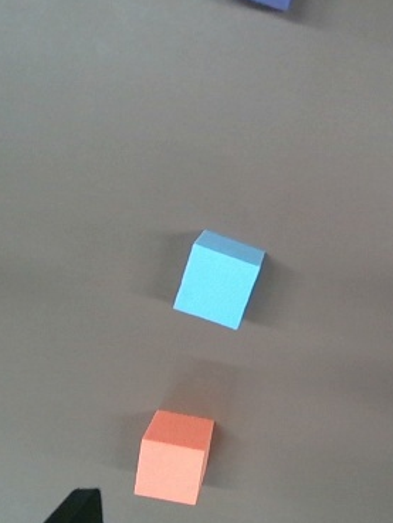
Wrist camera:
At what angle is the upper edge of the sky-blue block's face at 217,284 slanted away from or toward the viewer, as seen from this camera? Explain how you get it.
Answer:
Normal (right, down, forward): [-0.16, 0.20, -0.97]
Result: toward by 14°
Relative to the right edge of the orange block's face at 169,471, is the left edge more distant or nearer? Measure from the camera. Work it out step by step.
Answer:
Normal (right, down, forward): [-0.17, 0.19, -0.97]
Result: more distant
